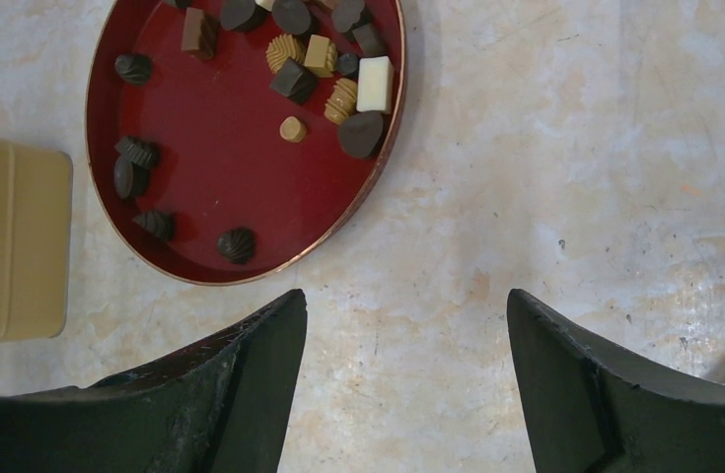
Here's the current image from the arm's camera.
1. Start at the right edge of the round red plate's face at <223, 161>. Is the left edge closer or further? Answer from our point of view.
further
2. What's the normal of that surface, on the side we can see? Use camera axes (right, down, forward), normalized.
x=-0.45, y=-0.06, z=-0.89
